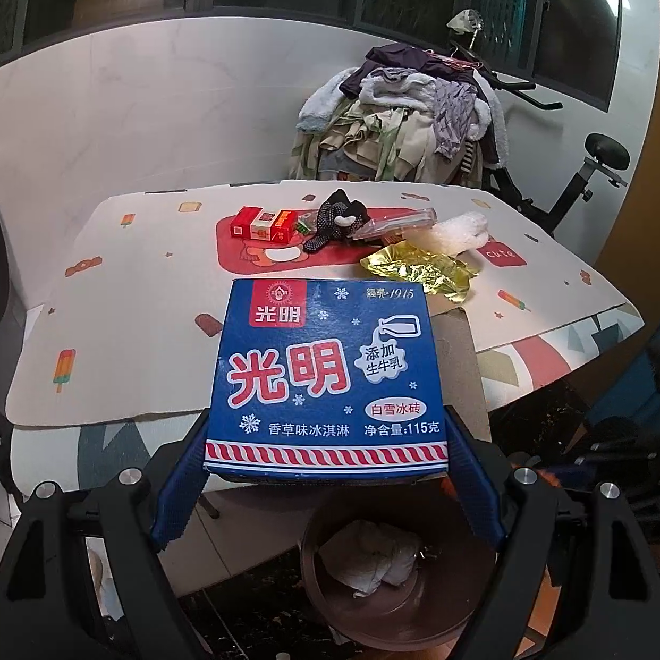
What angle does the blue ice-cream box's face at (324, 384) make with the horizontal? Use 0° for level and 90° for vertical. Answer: 14 degrees
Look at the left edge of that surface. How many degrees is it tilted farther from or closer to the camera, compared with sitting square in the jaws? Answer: 0 degrees
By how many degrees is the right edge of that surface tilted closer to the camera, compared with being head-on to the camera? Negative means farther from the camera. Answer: -1
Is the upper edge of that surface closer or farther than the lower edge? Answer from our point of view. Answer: farther
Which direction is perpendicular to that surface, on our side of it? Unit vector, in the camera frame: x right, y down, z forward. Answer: [0.03, -0.52, -0.85]
